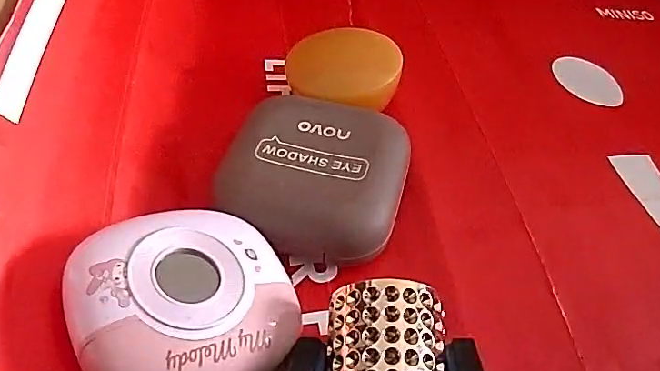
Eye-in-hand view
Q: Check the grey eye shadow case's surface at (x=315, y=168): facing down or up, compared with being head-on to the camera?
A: Up.
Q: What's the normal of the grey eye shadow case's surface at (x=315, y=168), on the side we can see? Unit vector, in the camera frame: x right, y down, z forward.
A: x=0.05, y=-0.64, z=-0.77
